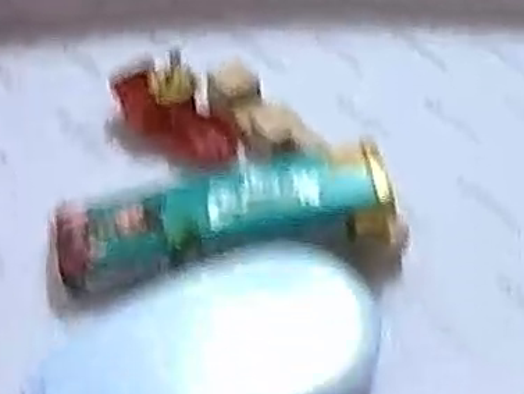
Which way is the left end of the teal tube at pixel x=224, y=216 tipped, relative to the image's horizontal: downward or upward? Downward.
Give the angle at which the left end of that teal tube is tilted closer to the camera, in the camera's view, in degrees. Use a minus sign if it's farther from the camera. 1
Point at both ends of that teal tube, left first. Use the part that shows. x=55, y=259 and x=394, y=177
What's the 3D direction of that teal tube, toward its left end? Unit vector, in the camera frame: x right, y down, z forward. x=-0.97, y=0.23, z=-0.06
